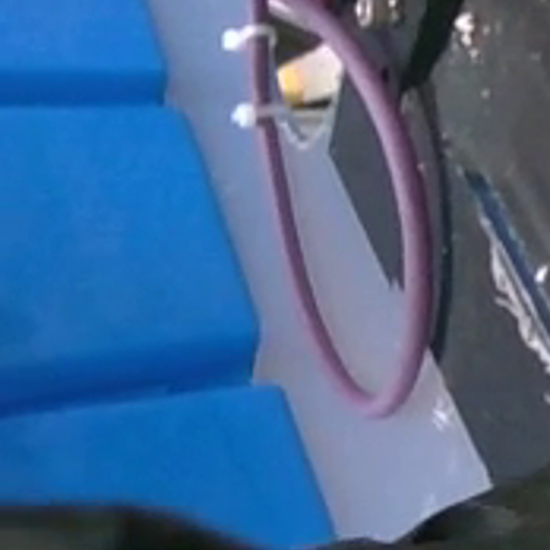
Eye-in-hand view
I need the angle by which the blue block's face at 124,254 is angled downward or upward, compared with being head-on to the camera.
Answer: 44° up
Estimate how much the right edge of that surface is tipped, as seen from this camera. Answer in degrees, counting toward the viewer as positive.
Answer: -4
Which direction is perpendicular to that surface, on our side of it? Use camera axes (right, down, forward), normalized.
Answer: x=0.11, y=-0.68, z=-0.72
